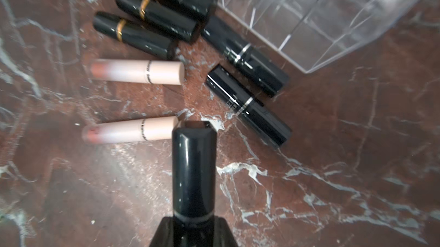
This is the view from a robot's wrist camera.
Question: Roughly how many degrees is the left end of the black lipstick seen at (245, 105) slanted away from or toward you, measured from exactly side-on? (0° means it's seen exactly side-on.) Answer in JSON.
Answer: {"direction": "toward", "degrees": 2}

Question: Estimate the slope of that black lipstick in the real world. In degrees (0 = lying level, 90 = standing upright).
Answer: 1 deg

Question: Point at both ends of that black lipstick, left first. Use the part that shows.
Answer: (210, 71) and (284, 142)

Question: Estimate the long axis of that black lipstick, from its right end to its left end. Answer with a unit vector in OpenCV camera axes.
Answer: x=-0.73, y=-0.69, z=0.00

